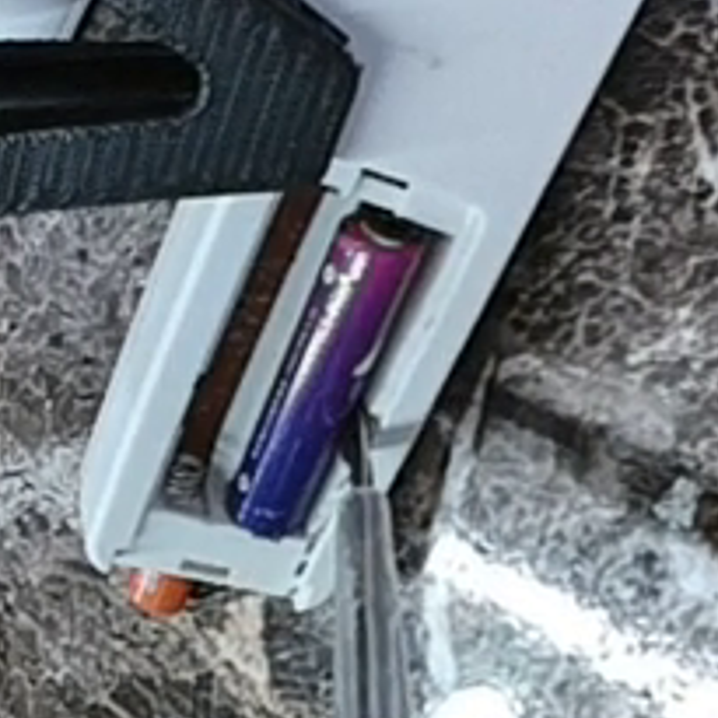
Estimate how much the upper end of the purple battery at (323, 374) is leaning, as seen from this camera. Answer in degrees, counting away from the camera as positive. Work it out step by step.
Ends: upper (393, 214); lower (255, 534)
Axis, lower to upper (right, down, forward): [0.38, -0.85, -0.36]
Result: -23
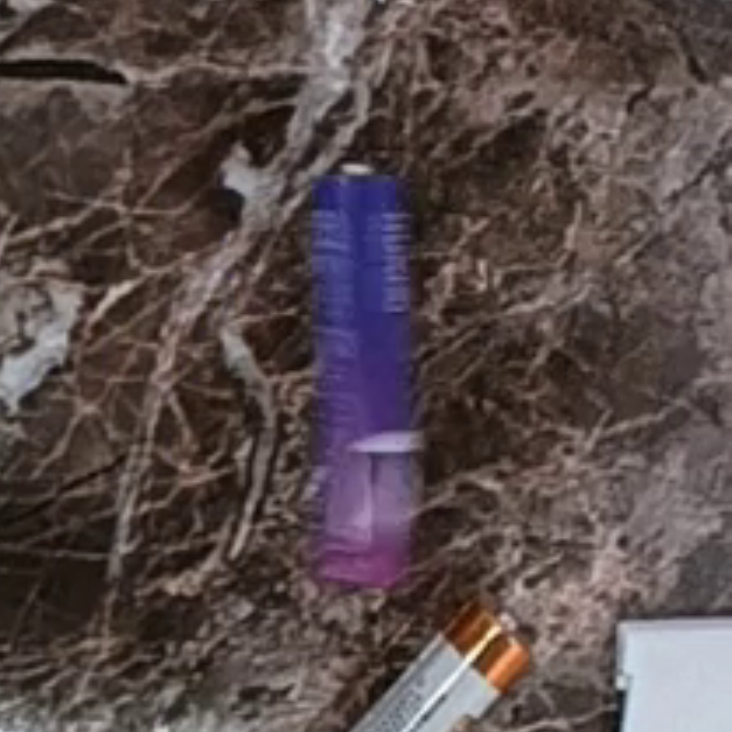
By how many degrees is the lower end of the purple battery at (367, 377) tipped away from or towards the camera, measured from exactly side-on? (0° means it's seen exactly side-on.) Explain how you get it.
Ends: lower (365, 585); upper (356, 169)
Axis, upper to lower (right, down, forward): [0.01, 1.00, 0.09]
Result: 6 degrees away from the camera
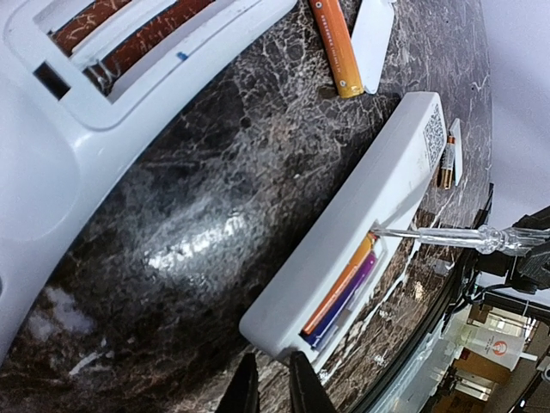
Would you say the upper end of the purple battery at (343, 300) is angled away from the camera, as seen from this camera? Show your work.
Ends: upper (375, 253); lower (310, 345)
Axis, lower to upper (right, down, forward): [0.62, -0.69, 0.36]
Result: yes
